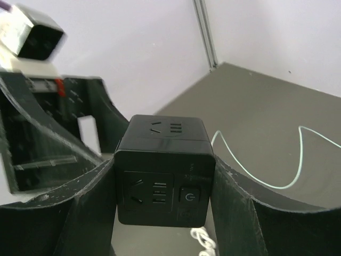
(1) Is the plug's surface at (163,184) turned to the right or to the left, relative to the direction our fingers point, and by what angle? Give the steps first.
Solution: Normal (right, down, forward): (-0.01, 0.35, -0.94)
Fingers: (0.00, -0.76, 0.65)
Result: 1 degree left
